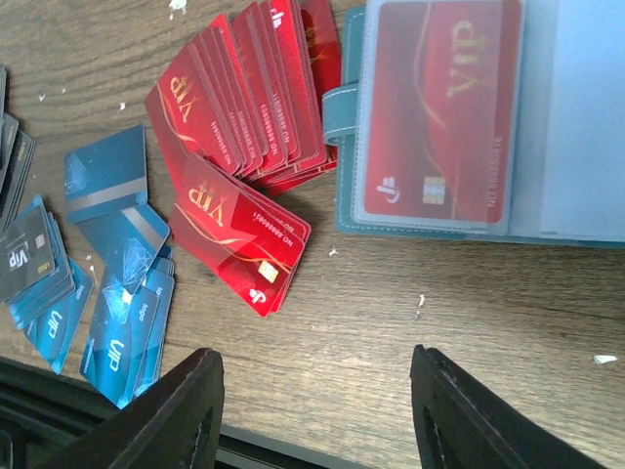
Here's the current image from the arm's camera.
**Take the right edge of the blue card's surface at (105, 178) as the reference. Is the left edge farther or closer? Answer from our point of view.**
Farther

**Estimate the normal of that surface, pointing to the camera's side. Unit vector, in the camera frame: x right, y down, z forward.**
[-0.44, -0.05, -0.90]

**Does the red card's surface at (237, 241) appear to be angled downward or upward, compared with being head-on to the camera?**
Downward

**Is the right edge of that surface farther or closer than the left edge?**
Closer

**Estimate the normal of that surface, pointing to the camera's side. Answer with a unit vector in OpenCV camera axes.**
[-0.51, 0.19, -0.84]

